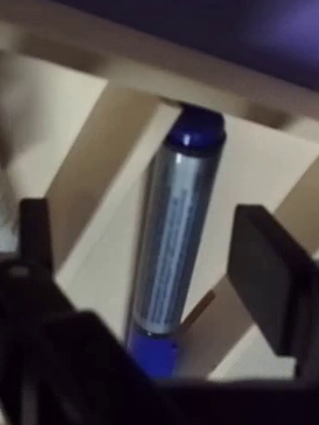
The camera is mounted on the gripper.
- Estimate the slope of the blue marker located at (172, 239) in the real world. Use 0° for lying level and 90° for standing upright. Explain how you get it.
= Ends: upper (200, 108); lower (143, 375)
Axis, lower to upper (right, down, forward): x=0.14, y=-0.72, z=-0.68
Up: x=0.39, y=0.65, z=-0.66
Result: 2°
